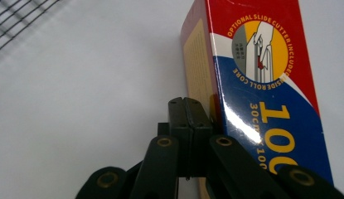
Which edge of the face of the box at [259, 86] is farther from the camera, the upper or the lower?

upper

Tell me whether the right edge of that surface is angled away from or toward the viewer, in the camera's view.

away

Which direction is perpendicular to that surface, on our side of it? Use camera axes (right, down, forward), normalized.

(0.17, -0.08, -0.98)

